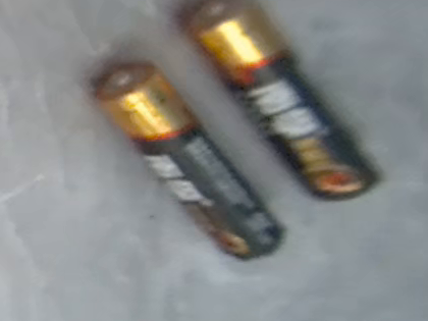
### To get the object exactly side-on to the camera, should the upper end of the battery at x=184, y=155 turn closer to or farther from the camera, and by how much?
Turn it farther from the camera by 33°.

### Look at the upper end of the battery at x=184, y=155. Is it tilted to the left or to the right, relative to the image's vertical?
Left.

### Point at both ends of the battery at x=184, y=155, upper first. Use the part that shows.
x=114, y=65 and x=262, y=256

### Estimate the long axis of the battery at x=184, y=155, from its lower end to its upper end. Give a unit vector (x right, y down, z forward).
x=-0.41, y=-0.73, z=-0.54

